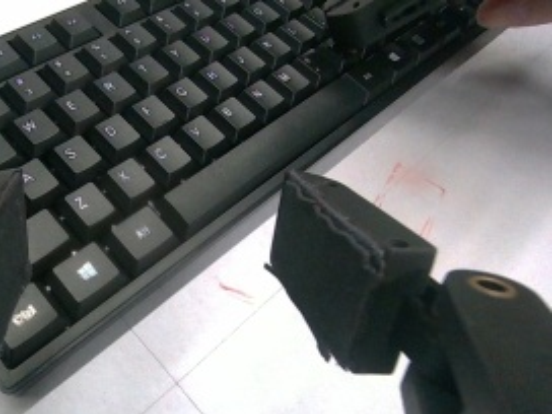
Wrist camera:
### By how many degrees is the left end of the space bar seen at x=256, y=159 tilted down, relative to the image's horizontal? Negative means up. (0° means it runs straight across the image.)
36

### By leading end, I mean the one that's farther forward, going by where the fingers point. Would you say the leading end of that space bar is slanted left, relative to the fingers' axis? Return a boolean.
false

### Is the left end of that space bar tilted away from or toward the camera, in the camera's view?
toward

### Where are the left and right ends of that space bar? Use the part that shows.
x=168, y=222 and x=358, y=85

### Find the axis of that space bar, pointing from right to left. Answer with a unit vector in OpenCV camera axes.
x=-0.57, y=0.49, z=-0.66

